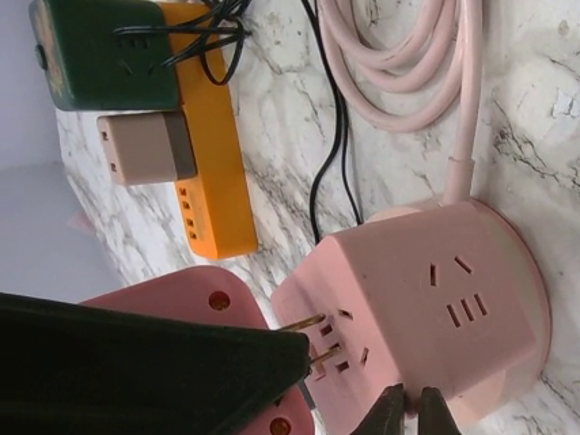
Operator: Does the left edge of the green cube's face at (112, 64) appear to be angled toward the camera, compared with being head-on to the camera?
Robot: Yes.
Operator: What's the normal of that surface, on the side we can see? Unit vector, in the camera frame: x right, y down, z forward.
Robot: (0.47, 0.12, -0.87)
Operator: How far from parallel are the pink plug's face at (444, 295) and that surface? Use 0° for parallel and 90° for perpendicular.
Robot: 34 degrees.
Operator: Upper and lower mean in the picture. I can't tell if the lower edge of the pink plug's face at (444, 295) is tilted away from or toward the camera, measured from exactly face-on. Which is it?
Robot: Toward.
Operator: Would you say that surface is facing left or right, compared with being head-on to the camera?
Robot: Right.
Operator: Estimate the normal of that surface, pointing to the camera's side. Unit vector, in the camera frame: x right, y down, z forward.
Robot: (0.32, -0.45, -0.83)
